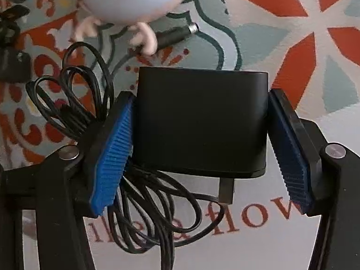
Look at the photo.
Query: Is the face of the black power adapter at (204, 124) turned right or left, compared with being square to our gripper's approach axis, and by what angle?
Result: Left by 8 deg
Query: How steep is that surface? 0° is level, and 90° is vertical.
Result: 5 deg
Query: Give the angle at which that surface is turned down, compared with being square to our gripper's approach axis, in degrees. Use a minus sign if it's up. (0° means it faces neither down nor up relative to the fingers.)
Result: -30
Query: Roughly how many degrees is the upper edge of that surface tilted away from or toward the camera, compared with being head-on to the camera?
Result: Toward the camera by 5 deg
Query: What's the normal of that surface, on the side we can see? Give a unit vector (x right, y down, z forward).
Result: [-0.19, 0.12, -0.97]
